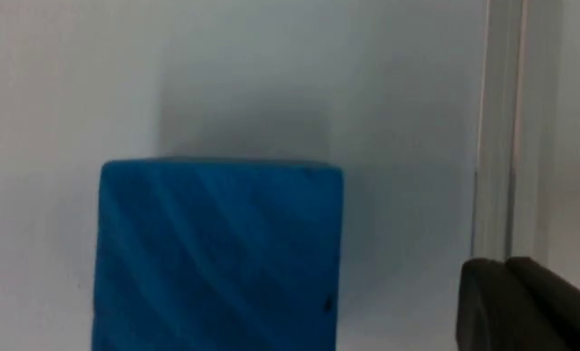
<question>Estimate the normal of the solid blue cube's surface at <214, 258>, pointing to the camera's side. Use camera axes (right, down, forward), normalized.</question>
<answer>x=0.00, y=0.02, z=-1.00</answer>
